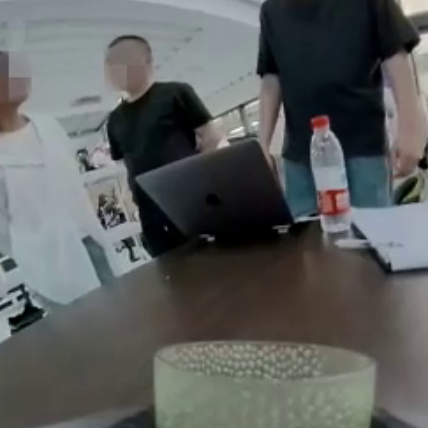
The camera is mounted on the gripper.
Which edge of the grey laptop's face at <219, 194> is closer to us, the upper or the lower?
Upper
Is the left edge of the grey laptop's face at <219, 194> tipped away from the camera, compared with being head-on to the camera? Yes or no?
Yes
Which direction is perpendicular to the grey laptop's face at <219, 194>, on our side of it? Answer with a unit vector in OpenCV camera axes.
x=-0.29, y=0.75, z=-0.59
